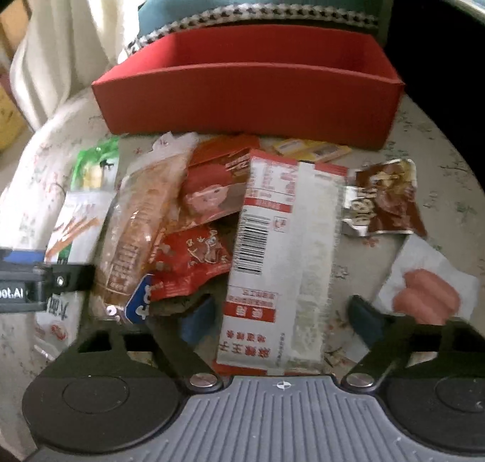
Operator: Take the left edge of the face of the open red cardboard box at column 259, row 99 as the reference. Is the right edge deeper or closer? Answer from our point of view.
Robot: closer
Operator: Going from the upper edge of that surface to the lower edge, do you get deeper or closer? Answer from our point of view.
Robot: deeper
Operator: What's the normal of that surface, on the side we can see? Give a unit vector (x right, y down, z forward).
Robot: [-0.21, 0.83, -0.52]
